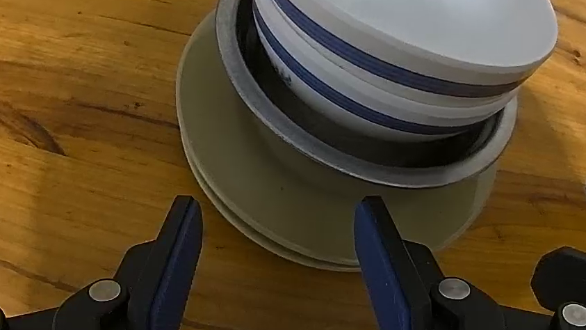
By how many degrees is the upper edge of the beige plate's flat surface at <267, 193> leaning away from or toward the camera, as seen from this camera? 22 degrees away
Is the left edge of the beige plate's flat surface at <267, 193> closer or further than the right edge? closer
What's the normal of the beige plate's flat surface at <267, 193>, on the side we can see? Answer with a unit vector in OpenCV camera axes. (0.24, -0.43, -0.87)
